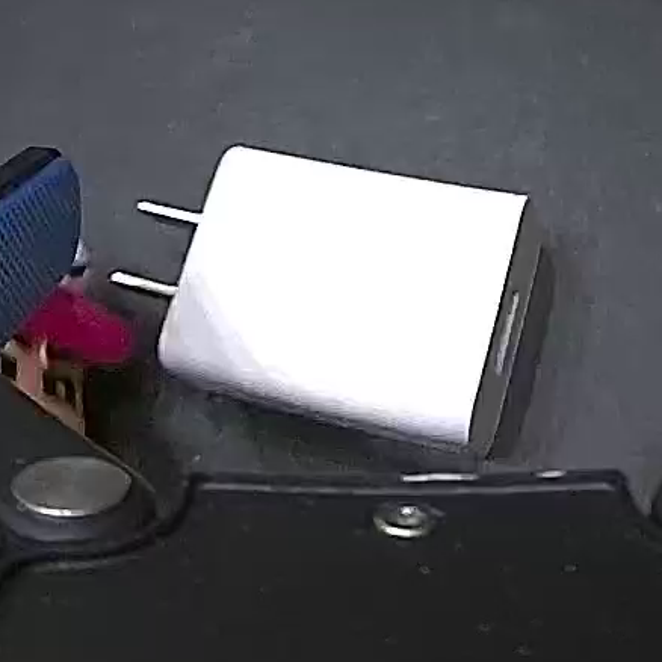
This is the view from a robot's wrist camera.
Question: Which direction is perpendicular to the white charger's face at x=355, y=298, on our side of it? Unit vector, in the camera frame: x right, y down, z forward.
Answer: (-0.28, -0.23, -0.93)

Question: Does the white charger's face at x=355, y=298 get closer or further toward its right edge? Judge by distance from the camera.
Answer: Closer

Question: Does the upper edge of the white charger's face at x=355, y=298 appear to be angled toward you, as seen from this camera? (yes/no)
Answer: No

